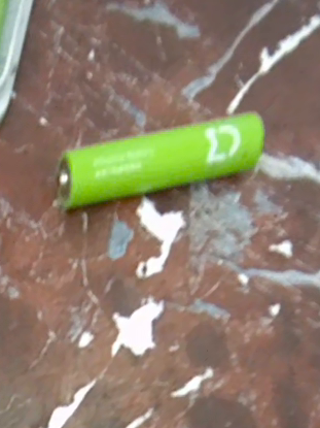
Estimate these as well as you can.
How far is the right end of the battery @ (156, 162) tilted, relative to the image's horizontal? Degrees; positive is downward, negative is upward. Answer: -12
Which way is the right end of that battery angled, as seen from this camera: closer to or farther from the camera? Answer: farther from the camera
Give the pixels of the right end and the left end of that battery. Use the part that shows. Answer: (263, 138) and (58, 183)
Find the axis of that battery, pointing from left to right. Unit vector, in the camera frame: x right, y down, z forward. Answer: x=0.90, y=-0.10, z=0.43
